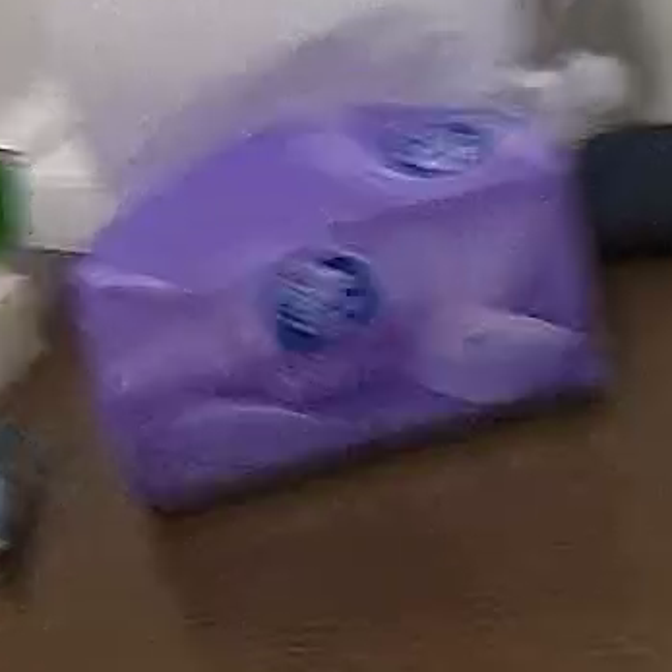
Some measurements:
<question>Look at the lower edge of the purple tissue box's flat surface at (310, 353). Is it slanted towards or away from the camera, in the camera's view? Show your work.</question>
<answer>Normal (right, down, forward): x=-0.05, y=0.30, z=-0.95
Result: away</answer>
